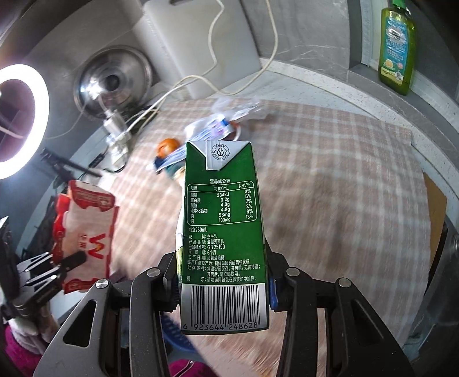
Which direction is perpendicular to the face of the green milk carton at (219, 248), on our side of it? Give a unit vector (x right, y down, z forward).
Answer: x=0.06, y=-0.45, z=-0.89
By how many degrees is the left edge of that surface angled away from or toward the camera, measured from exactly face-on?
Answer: 0 degrees
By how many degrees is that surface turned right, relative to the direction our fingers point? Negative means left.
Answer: 2
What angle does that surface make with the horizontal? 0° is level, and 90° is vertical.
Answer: 20 degrees
